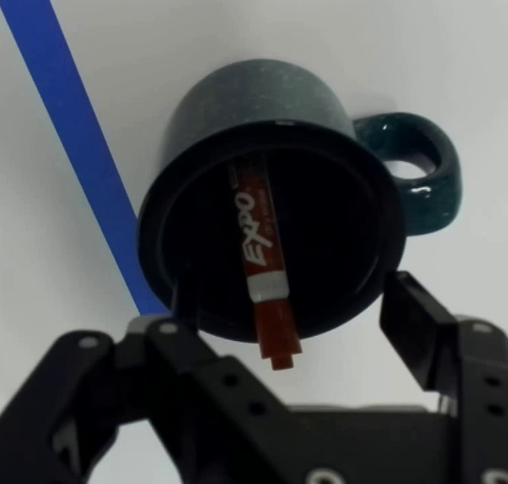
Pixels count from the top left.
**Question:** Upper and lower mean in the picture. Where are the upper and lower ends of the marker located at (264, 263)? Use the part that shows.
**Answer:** (246, 158) and (282, 370)

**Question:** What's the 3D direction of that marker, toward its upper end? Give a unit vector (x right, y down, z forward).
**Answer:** (-0.16, -0.98, 0.15)

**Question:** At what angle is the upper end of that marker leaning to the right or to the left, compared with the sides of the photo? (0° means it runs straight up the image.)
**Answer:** To the left by 9°

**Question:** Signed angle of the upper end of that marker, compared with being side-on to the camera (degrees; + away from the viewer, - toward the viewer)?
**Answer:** 6

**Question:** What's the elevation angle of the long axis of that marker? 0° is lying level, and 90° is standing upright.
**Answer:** 44°

